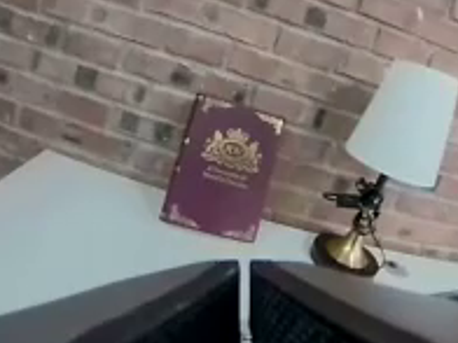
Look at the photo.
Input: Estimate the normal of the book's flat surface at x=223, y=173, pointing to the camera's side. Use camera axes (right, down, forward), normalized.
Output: x=0.17, y=0.01, z=-0.99
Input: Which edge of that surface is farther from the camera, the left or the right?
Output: Right
